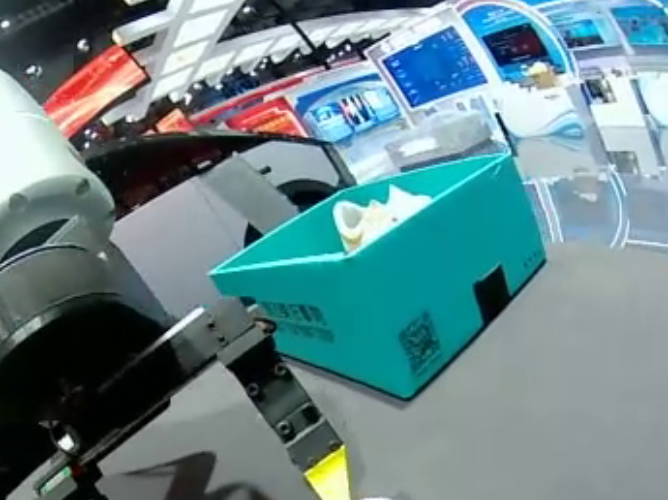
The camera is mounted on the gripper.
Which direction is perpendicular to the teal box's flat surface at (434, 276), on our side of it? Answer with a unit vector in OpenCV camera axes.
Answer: x=0.56, y=-0.06, z=-0.83
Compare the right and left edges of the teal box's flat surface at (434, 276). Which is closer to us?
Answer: left
